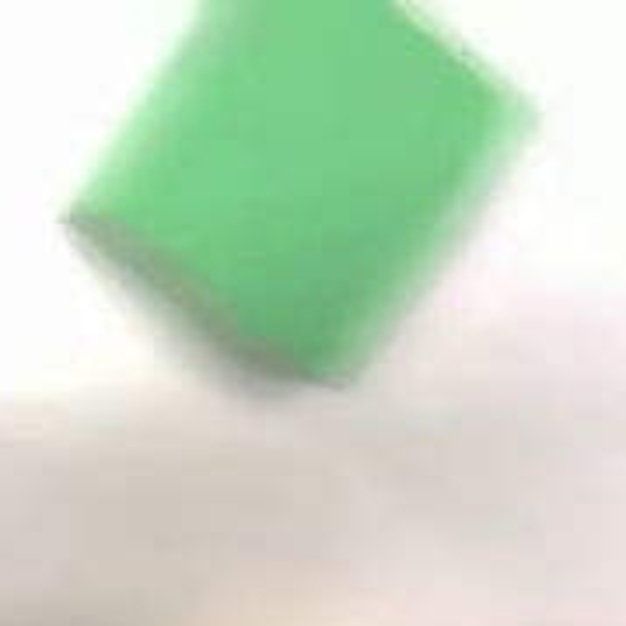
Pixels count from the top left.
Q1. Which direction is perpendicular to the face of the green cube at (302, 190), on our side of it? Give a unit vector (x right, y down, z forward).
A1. (0.28, 0.04, -0.96)

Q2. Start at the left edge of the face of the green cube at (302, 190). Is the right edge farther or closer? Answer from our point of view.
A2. farther

